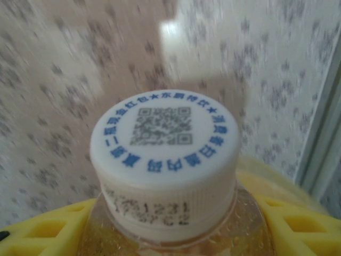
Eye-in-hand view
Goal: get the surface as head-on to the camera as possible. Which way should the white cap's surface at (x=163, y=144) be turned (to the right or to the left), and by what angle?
Turn it 5 degrees right

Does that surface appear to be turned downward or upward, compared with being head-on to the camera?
Up

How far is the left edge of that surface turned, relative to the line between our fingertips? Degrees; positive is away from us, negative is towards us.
1

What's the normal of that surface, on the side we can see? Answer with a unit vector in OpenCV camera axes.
(-0.04, -0.73, -0.68)

